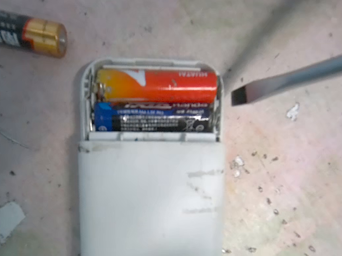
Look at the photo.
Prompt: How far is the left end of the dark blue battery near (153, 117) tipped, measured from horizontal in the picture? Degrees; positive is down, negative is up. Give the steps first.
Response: Ends: left (93, 117); right (213, 117)
Result: 0

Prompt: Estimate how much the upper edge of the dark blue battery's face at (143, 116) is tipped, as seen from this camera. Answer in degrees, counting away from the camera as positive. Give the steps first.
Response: Normal (right, down, forward): x=0.15, y=0.15, z=-0.98
Result: -6

